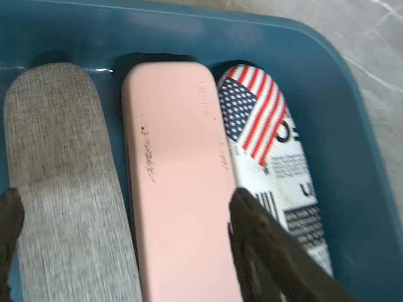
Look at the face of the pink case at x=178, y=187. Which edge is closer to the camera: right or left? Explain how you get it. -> Normal (right, down, forward): (0.49, -0.06, -0.87)
Result: Left
